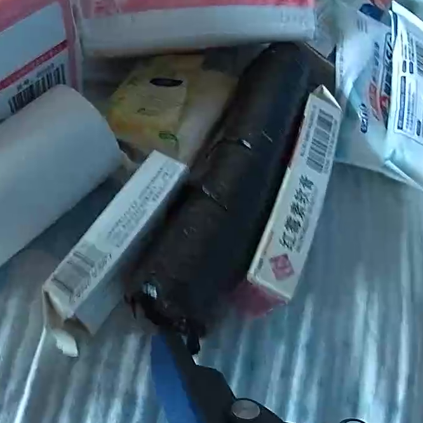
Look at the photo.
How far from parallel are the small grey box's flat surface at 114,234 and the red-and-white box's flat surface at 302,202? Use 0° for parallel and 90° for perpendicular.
9 degrees
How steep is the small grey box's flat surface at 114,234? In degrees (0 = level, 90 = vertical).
3 degrees
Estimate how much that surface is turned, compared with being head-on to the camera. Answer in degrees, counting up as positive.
25
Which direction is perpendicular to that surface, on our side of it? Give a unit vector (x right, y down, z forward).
x=0.09, y=-0.47, z=-0.88
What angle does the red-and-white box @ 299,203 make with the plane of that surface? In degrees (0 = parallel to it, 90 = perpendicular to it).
2 degrees
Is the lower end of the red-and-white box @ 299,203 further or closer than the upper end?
Closer
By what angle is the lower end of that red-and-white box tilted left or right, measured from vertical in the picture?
17 degrees left
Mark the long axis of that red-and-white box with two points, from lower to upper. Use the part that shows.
257,316 and 329,87
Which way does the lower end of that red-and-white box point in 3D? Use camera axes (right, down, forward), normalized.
x=-0.39, y=0.77, z=-0.50
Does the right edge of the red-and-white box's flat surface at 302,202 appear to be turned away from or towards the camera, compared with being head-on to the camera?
Away from the camera
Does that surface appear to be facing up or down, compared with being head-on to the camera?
Up
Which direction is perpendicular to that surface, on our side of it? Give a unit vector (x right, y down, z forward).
x=0.24, y=-0.44, z=-0.87
